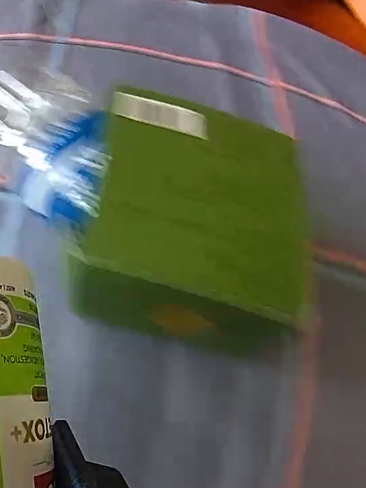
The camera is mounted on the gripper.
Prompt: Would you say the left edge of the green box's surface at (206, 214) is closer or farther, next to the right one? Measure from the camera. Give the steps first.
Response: Normal (right, down, forward): [0.27, -0.44, -0.86]
Result: Closer

